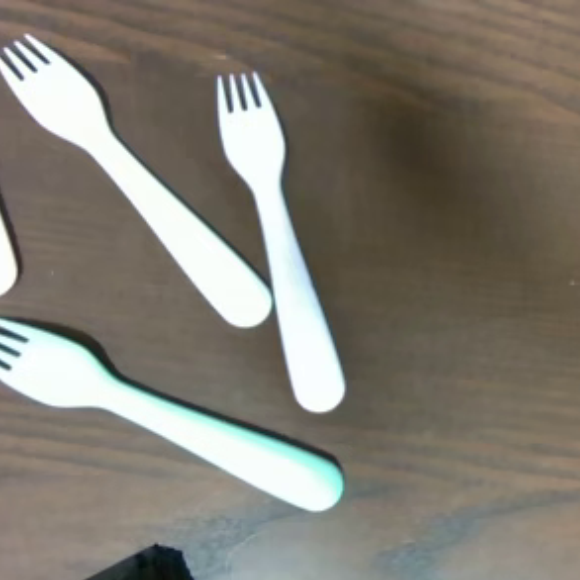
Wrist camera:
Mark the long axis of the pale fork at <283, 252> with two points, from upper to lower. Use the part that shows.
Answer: <236, 75> and <326, 411>
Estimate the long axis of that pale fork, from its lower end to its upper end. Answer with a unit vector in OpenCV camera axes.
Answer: (-0.23, -0.94, 0.25)
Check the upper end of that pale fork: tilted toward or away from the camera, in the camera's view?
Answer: Away
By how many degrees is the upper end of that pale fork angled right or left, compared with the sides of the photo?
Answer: 15° left
